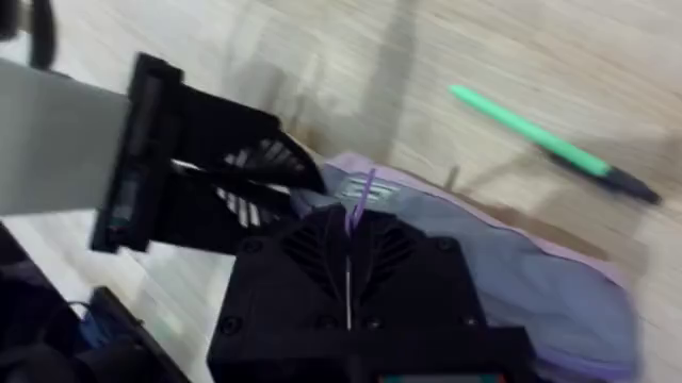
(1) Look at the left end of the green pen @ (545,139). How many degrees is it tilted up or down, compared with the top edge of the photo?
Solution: 30 degrees up
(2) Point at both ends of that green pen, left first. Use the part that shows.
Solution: (451,86) and (658,203)
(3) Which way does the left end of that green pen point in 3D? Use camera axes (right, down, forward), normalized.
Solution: (-0.73, -0.57, 0.36)
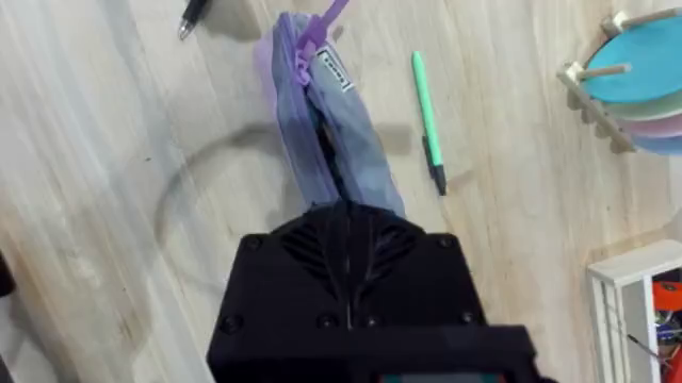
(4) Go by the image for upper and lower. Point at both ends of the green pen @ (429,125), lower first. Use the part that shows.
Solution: (441,195) and (416,51)
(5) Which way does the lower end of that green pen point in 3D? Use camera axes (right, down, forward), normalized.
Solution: (0.21, 0.96, 0.20)
